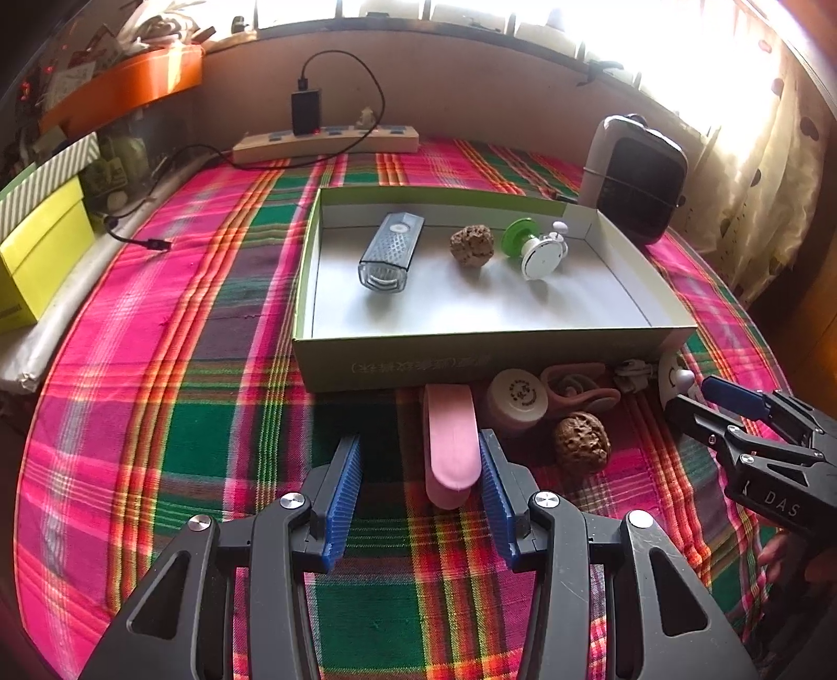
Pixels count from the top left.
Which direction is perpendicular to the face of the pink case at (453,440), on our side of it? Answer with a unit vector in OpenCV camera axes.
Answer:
[0.08, -0.72, -0.68]
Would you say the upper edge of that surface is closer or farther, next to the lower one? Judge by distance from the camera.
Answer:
Farther
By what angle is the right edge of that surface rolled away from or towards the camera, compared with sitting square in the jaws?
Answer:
4 degrees away
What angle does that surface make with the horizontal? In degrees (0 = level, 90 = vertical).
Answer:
6 degrees
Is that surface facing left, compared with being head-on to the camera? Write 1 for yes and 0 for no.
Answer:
0
